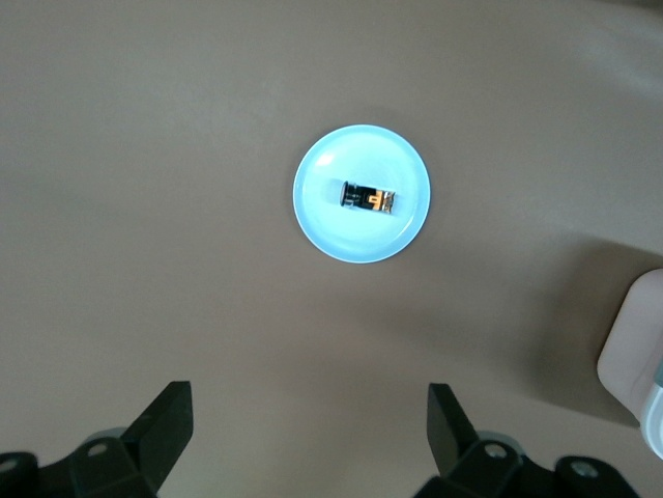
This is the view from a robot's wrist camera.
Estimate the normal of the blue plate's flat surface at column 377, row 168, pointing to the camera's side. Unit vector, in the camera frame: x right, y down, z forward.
[-0.06, 0.18, -0.98]
